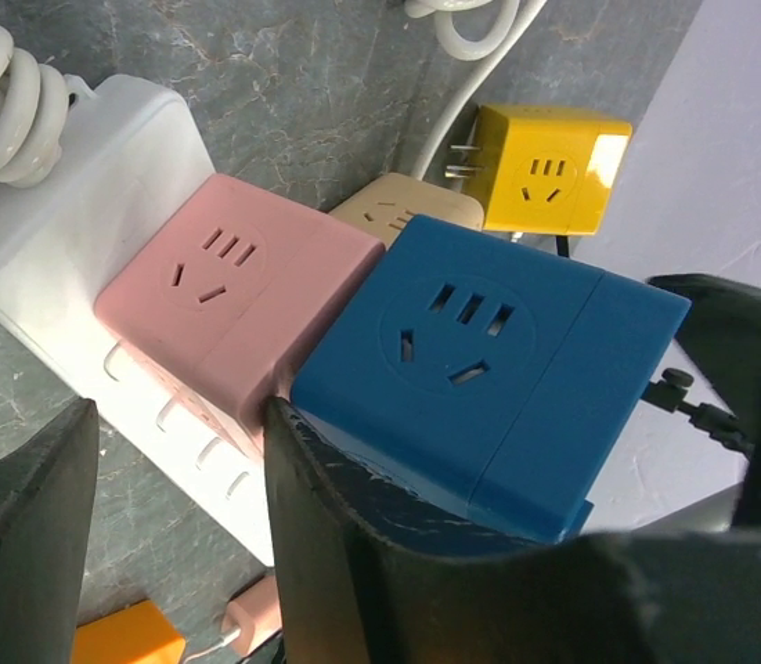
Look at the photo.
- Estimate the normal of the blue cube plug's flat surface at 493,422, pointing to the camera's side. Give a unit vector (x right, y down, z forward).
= (-0.02, -0.52, -0.86)
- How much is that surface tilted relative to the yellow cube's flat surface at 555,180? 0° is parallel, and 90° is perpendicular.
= 62°
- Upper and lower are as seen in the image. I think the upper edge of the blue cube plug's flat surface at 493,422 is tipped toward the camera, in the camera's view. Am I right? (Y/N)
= N
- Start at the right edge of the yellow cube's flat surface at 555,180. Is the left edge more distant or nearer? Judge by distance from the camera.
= Nearer
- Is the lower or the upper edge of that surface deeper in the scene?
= Lower
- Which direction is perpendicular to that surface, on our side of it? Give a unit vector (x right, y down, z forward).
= (0.14, 0.50, -0.85)
